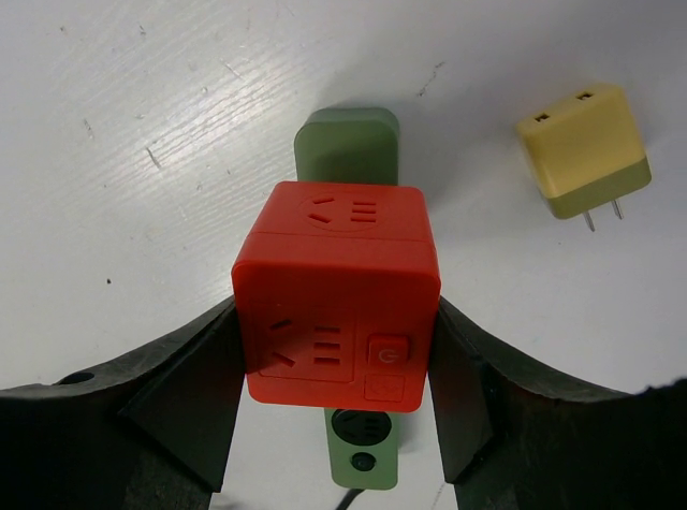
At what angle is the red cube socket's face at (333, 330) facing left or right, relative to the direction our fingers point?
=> left by 4°
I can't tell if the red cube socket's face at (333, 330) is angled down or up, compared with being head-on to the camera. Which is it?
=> down
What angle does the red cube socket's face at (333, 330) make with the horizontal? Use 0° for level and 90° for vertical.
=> 4°
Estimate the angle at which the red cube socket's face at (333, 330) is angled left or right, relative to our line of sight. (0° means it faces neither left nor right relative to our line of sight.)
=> left by 8°
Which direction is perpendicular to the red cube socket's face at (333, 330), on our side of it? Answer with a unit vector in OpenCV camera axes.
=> (-0.09, 0.43, -0.90)
